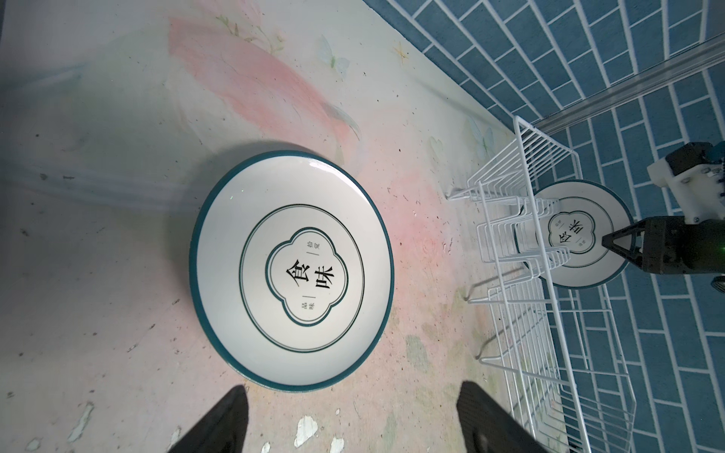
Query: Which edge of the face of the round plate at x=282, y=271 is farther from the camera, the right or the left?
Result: right
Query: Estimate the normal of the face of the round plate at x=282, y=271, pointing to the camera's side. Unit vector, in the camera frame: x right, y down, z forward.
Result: x=0.64, y=-0.23, z=-0.73
